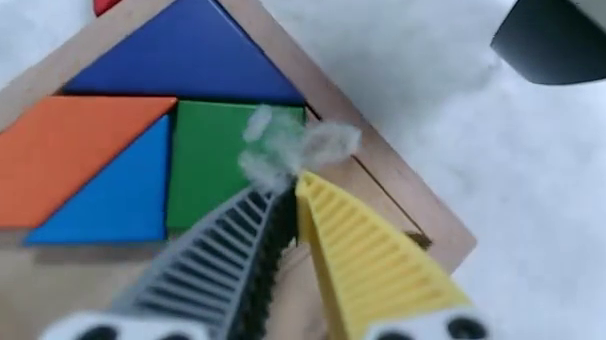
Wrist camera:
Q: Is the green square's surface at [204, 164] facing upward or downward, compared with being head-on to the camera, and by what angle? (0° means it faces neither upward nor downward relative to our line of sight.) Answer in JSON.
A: {"direction": "up", "degrees": 4}
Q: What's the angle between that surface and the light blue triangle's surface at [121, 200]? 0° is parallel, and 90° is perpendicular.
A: 2 degrees
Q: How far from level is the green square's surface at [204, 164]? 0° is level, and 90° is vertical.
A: 3 degrees
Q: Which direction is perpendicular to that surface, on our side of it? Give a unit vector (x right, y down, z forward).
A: [0.03, -0.05, -1.00]
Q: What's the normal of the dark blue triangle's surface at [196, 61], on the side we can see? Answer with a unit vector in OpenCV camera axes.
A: [0.07, -0.06, -1.00]
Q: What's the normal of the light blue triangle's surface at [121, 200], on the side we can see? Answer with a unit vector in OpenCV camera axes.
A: [0.06, -0.07, -1.00]
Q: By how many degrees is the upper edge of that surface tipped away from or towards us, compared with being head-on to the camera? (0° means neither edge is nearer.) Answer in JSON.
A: {"direction": "away", "degrees": 1}
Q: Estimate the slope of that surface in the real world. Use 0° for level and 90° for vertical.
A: 1 degree
